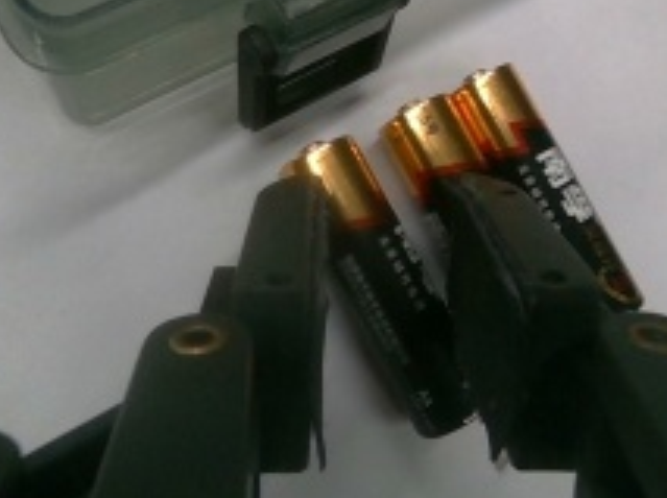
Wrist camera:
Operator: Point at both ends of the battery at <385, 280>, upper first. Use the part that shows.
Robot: <329, 137> and <445, 434>
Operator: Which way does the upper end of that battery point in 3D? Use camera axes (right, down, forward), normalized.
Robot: x=-0.36, y=-0.93, z=0.01
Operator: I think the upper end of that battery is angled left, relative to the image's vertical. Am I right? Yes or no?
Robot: yes
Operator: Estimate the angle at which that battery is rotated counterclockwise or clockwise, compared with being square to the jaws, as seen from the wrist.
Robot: counterclockwise by 23 degrees
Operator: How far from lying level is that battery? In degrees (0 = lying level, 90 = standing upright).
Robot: 0 degrees
